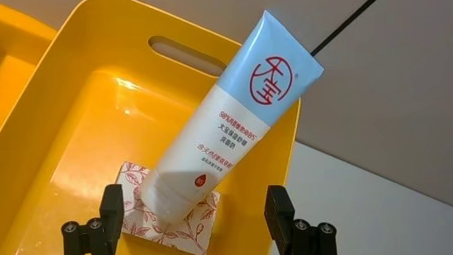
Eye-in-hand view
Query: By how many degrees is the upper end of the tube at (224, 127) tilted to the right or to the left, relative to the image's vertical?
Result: right by 39 degrees
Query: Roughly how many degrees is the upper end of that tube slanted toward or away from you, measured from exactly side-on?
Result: toward by 30 degrees
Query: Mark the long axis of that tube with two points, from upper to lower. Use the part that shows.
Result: (299, 36) and (153, 213)
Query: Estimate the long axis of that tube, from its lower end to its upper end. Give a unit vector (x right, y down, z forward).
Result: (0.56, -0.69, -0.45)
